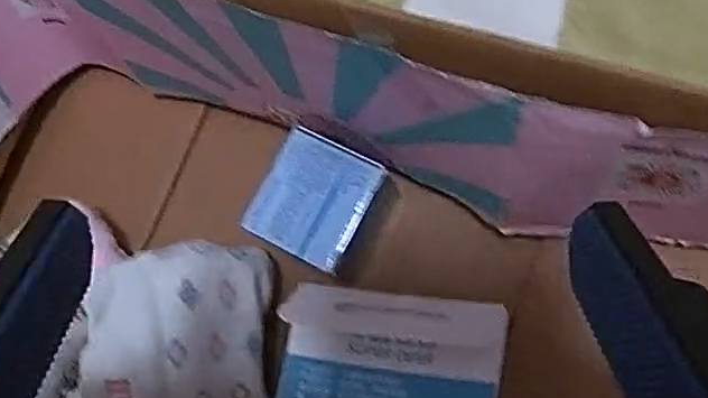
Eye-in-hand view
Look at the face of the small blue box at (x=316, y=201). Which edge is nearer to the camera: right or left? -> The right edge.
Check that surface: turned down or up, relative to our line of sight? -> Up.
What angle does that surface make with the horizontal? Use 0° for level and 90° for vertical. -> 8°.
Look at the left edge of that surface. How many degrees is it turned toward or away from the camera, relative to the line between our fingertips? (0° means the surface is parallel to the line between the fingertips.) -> 16° away from the camera.
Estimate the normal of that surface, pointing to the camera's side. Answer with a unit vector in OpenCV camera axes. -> (-0.23, -0.19, -0.95)
